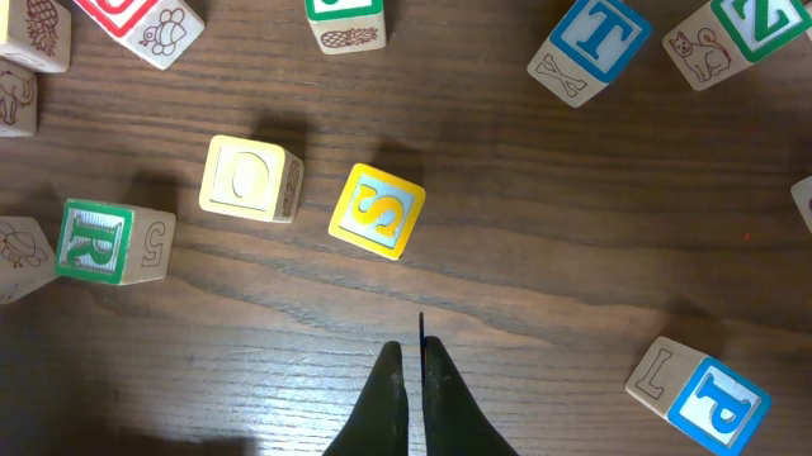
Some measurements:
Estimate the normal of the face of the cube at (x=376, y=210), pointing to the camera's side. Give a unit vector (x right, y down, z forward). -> [-0.01, 0.00, -1.00]
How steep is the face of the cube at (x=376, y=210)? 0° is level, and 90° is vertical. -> 1°
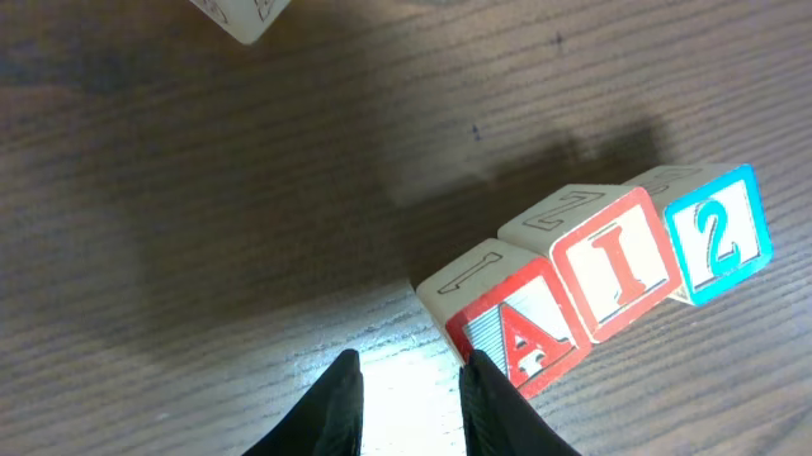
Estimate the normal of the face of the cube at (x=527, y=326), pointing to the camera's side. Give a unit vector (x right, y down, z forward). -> [0.20, 0.10, -0.97]
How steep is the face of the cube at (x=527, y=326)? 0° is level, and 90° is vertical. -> 1°
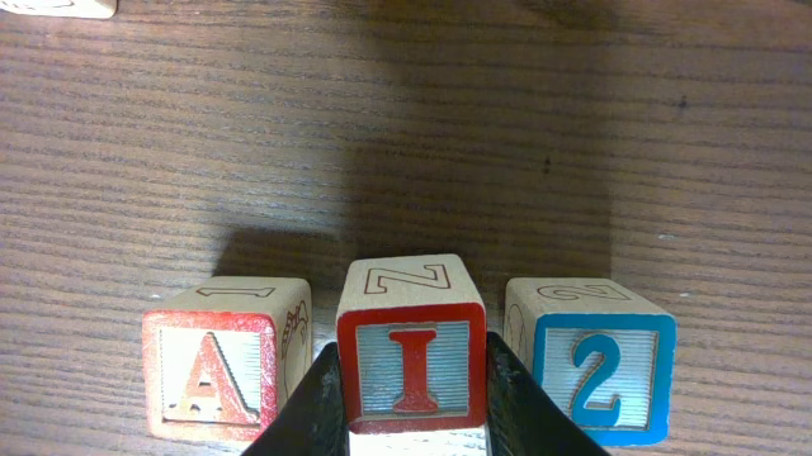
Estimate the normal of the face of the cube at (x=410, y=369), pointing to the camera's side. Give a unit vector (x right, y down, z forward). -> [0.04, 0.17, -0.98]
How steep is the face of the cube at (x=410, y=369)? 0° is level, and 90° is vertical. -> 4°
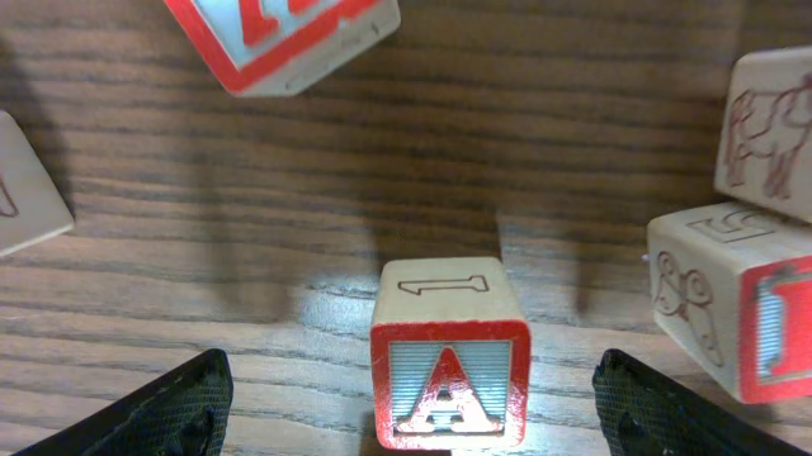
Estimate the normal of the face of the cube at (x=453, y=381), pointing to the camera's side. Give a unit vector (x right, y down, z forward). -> [-0.04, 0.31, -0.95]
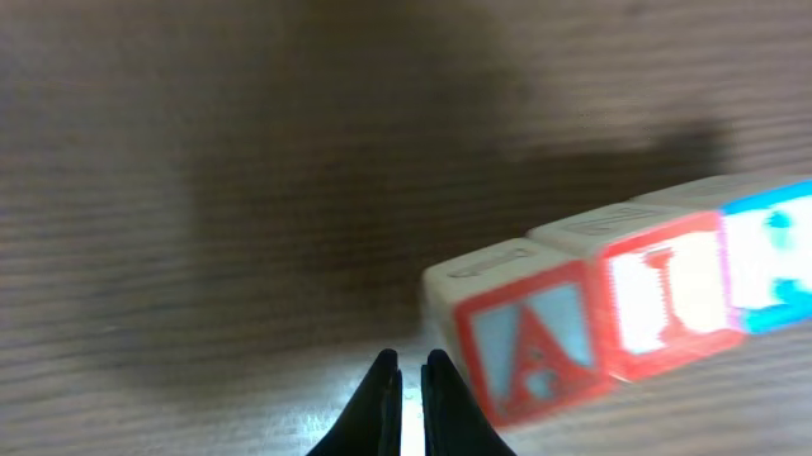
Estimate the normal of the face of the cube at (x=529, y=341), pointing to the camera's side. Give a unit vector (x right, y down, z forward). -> [0.10, 0.08, -0.99]
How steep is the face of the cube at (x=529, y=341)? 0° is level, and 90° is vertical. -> 4°
